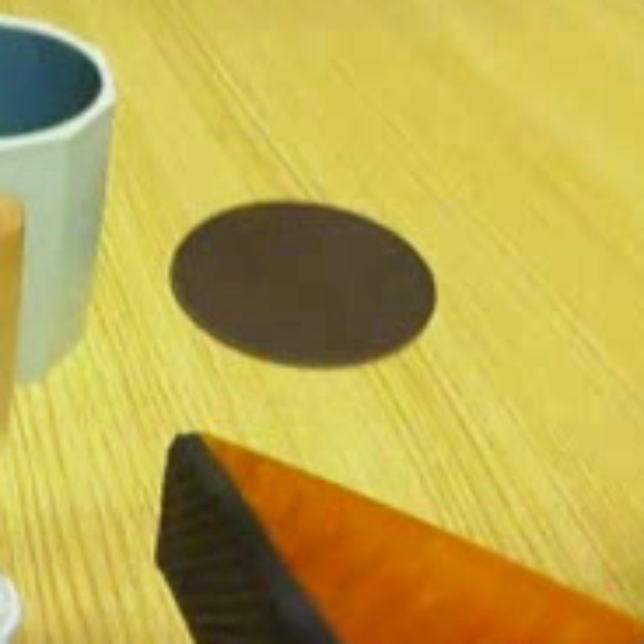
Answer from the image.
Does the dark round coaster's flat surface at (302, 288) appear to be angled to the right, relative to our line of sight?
yes
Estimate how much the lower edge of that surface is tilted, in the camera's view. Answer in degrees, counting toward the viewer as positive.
47
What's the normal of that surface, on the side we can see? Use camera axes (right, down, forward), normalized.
[0.20, -0.69, -0.69]
